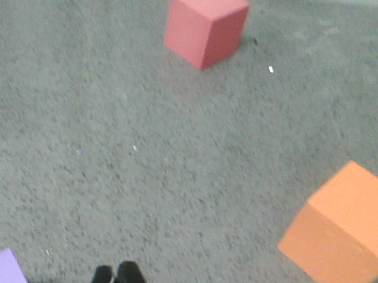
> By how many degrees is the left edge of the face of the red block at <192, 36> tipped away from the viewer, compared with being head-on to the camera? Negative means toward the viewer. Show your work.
Normal (right, down, forward): x=-0.69, y=0.42, z=-0.59
Result: 45
